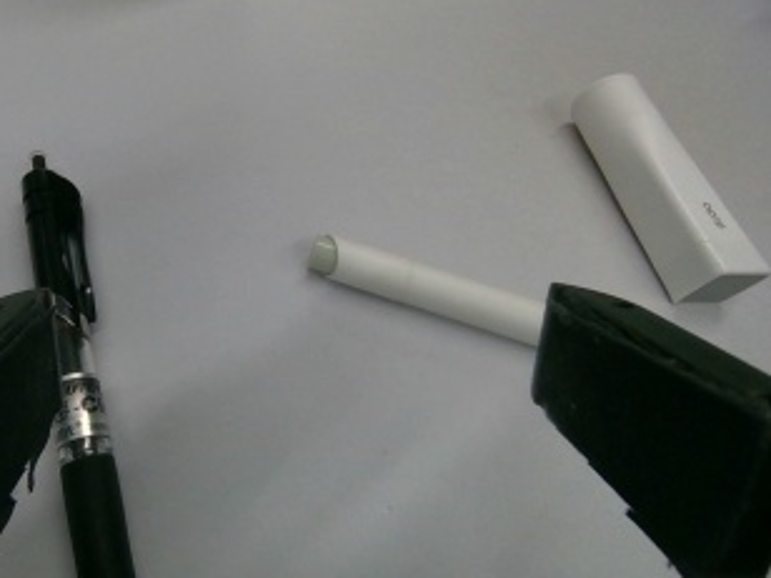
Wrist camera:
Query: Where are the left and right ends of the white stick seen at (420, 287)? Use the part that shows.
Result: (309, 252) and (544, 327)
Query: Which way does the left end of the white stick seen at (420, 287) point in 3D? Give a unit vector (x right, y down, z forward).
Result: (-0.92, -0.30, -0.24)
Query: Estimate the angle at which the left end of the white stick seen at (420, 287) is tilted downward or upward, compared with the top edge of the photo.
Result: 18 degrees up
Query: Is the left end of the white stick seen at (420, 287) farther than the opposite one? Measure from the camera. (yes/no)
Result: no
